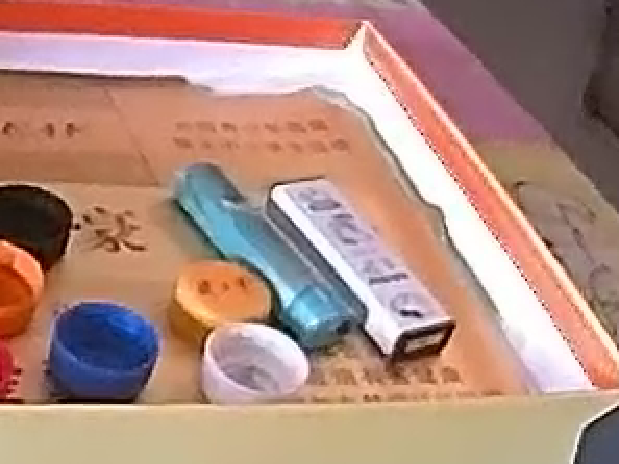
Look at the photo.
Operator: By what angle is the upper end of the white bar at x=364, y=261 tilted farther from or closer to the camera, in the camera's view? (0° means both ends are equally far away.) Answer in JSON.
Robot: {"direction": "farther", "degrees": 33}
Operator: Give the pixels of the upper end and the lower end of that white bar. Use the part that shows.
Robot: x=285, y=174 and x=440, y=351
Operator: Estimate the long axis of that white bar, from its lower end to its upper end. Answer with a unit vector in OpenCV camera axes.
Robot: (-0.55, -0.60, 0.58)
